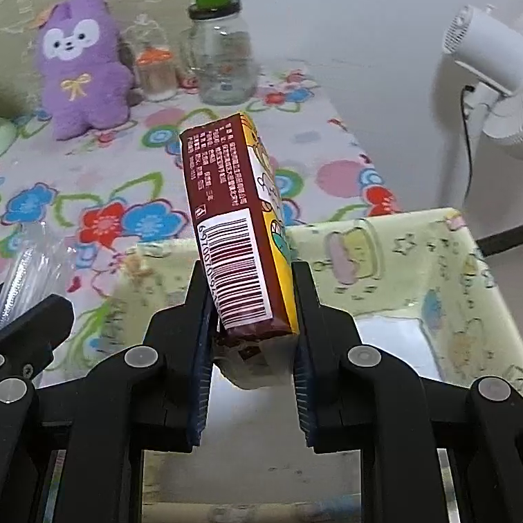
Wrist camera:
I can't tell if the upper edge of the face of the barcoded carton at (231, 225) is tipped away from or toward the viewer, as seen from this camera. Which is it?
away from the viewer
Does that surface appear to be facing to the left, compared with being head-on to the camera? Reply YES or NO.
YES
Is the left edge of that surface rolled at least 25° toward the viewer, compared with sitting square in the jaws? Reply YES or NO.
NO
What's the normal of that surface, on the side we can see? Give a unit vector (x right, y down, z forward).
[-0.20, -0.47, -0.86]
